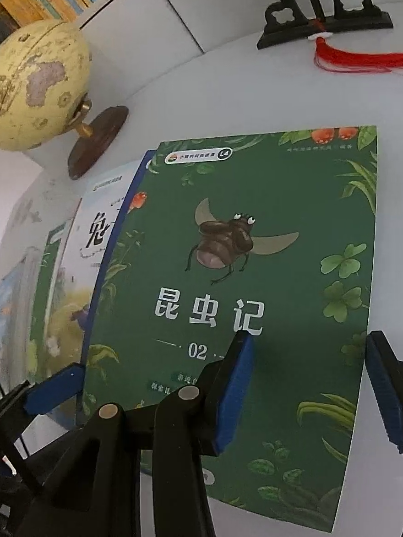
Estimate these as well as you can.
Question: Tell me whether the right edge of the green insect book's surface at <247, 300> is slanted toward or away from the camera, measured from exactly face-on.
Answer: toward

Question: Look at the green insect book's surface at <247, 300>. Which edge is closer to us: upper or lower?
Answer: lower

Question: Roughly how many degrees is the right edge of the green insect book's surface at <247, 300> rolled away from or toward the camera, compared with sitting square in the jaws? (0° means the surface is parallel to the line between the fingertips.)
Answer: 10 deg toward

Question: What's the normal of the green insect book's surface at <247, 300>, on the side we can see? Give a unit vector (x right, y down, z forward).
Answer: (-0.50, -0.33, -0.80)

